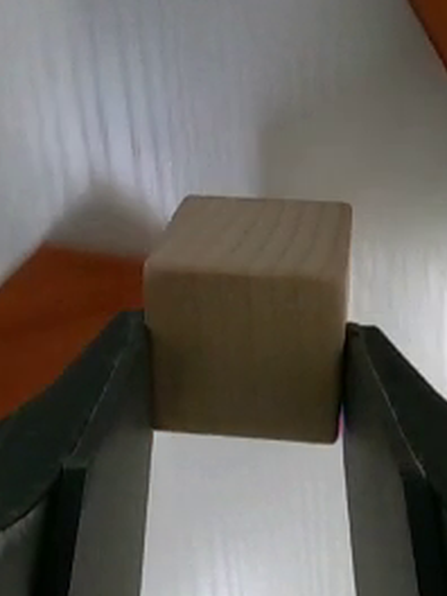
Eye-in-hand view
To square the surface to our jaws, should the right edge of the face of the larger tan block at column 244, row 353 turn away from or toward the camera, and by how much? turn it away from the camera by 8 degrees
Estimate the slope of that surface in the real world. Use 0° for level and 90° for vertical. 2 degrees
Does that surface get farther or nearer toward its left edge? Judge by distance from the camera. farther
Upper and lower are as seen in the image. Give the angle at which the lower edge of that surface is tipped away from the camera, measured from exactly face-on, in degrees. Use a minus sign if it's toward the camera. 30
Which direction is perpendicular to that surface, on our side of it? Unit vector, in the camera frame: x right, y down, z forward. [-0.17, 0.44, -0.88]
